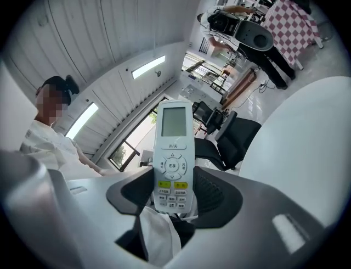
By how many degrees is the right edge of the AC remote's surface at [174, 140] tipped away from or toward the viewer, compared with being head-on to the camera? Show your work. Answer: Normal (right, down, forward): (-0.06, -0.25, -0.97)
Result: Toward by 5 degrees.
